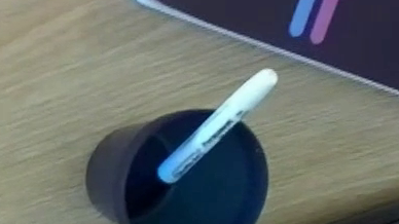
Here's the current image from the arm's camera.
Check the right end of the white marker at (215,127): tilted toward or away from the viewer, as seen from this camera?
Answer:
toward the viewer
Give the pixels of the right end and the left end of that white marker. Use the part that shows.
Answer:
(274,71) and (161,179)
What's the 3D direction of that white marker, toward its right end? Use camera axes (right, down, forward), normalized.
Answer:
[0.50, -0.53, -0.68]
